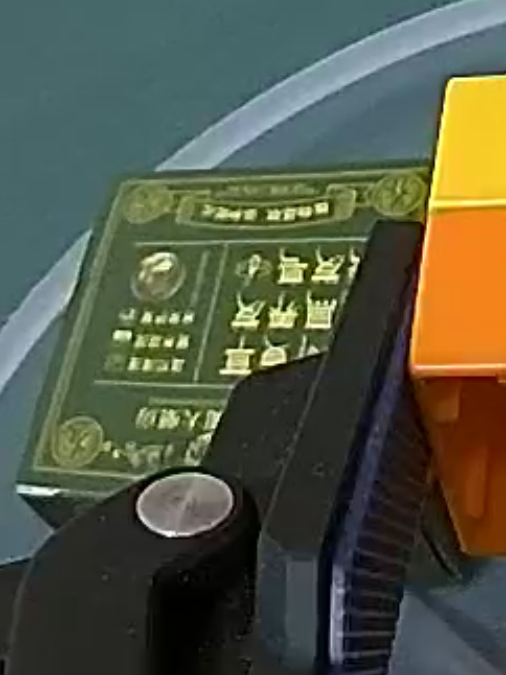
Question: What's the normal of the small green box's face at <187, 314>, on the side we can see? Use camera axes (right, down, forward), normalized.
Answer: x=-0.31, y=-0.55, z=-0.78

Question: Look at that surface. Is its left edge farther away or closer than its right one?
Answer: Farther away

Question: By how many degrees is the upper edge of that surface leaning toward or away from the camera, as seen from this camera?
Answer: Away from the camera by 37°

